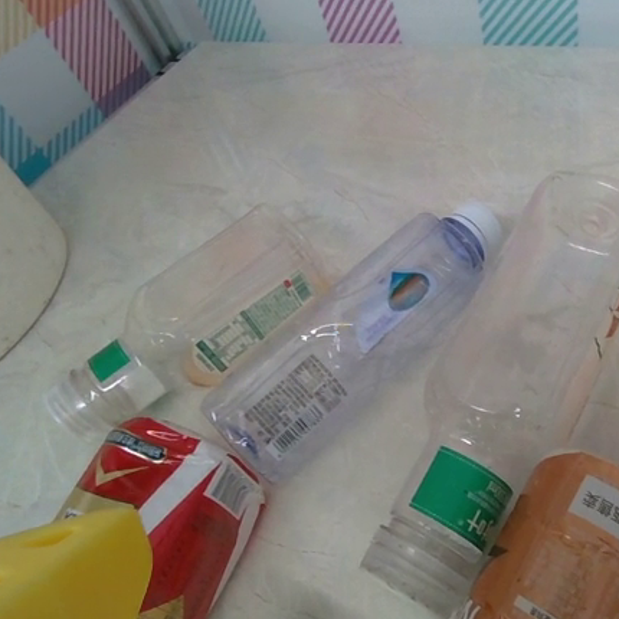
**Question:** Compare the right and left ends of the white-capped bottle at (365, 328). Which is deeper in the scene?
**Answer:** right

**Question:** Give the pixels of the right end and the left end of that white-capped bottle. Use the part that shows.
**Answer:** (488, 209) and (238, 452)

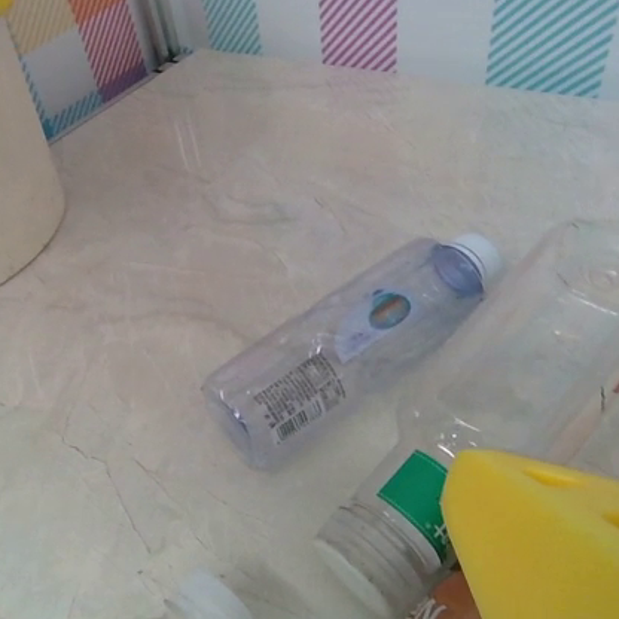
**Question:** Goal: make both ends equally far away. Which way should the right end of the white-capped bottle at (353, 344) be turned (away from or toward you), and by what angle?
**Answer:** turn it 34 degrees toward me

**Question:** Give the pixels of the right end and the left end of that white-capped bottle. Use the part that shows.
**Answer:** (489, 242) and (229, 437)

